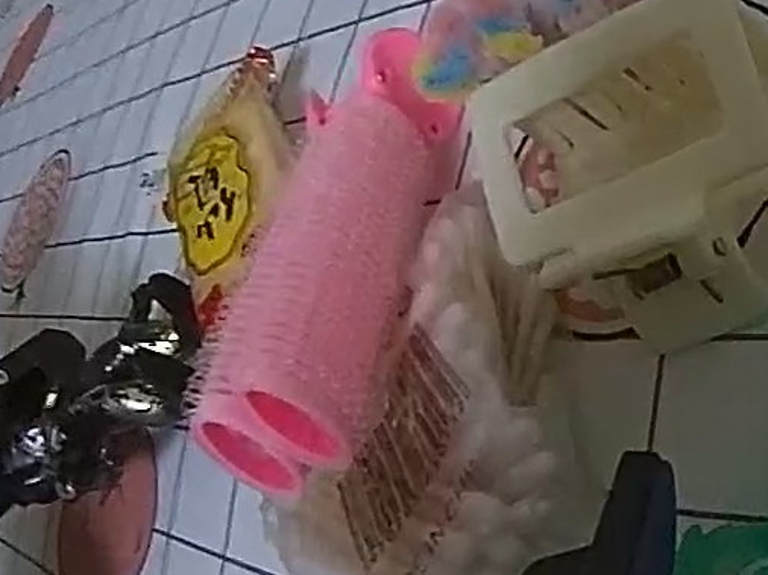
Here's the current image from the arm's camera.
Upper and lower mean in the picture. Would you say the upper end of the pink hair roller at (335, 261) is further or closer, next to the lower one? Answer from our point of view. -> Further
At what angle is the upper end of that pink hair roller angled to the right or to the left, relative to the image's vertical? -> To the right by 22 degrees
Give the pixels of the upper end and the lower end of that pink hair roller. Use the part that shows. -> (434, 42) and (253, 485)
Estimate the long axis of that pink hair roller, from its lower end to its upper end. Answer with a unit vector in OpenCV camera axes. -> (0.23, -0.65, 0.72)
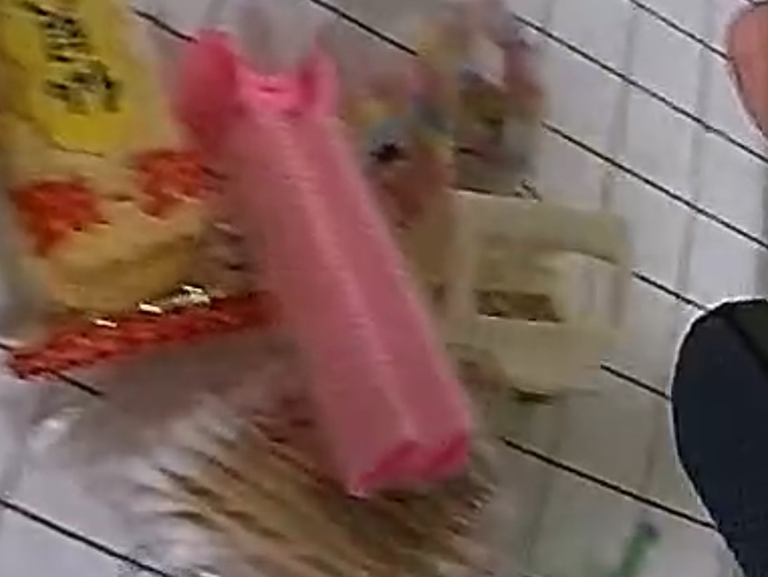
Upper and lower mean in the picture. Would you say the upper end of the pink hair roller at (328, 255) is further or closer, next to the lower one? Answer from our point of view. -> Further
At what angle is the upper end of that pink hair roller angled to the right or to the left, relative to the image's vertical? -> To the left by 22 degrees
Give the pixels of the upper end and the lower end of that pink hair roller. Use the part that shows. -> (231, 21) and (422, 488)
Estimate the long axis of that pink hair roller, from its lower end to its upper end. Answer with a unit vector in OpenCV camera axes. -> (-0.35, -0.79, 0.50)
